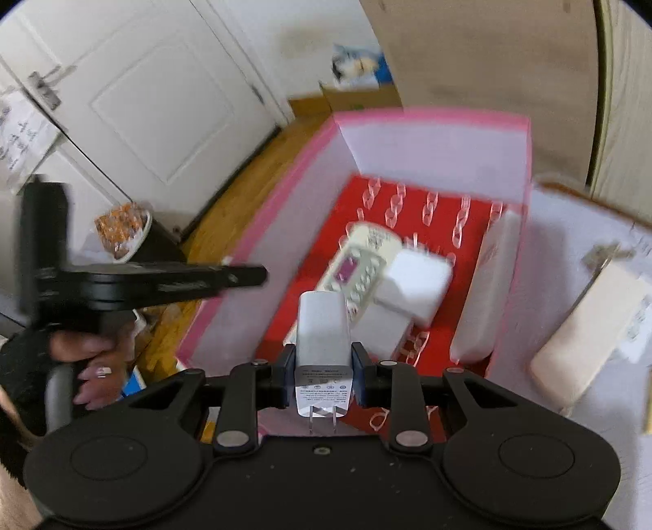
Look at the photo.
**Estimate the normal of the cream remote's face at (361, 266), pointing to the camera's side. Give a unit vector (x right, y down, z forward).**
[-0.22, -0.43, -0.88]

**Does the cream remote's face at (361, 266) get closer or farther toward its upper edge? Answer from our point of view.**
farther

